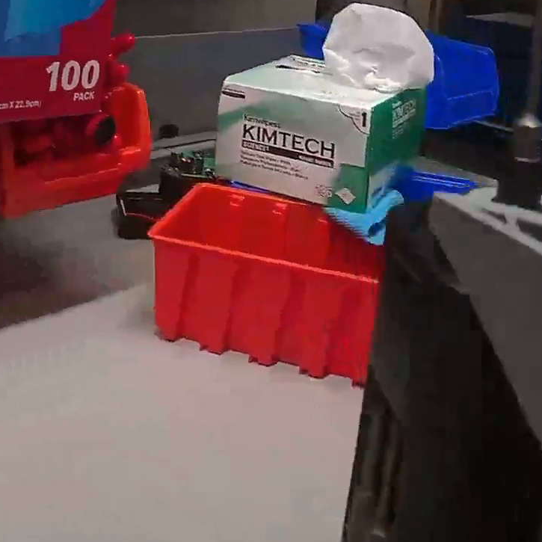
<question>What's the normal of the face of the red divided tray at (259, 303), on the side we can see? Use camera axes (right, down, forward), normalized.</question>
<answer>[-0.21, 0.58, -0.78]</answer>
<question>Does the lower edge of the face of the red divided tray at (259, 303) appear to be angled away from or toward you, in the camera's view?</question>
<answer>Away</answer>
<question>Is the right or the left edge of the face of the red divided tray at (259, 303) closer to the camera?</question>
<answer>Right</answer>
